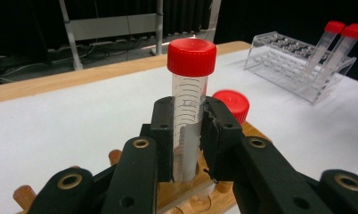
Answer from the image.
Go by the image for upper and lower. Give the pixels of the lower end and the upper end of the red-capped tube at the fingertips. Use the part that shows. (183, 182) and (192, 39)
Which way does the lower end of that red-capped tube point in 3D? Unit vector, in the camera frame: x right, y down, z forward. (-0.03, 0.85, 0.53)
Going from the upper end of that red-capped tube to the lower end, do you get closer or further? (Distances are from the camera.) further
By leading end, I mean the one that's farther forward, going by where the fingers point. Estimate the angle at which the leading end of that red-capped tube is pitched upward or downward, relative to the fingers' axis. 75 deg down
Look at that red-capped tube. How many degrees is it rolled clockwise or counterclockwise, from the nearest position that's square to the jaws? 0 deg
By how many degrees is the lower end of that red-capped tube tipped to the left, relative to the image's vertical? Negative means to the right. 4
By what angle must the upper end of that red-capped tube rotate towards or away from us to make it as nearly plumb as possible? turn it 6 deg towards us
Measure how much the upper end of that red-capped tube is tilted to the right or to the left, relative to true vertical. 4 deg left
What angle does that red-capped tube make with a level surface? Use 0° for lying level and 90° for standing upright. 83 deg
